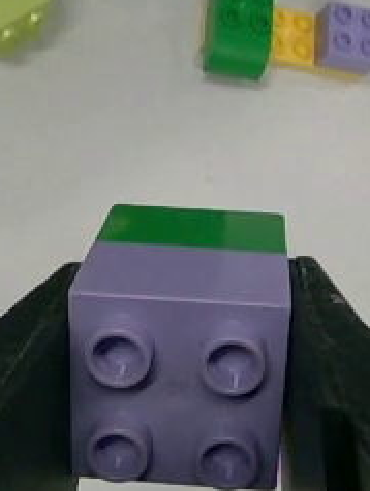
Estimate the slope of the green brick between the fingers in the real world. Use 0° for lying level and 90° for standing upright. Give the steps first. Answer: Ends: left (98,223); right (285,233)
Axis, right to left (right, down, forward): x=-1.00, y=-0.05, z=0.02
Up: x=0.26, y=-0.16, z=-0.95
Result: 16°.
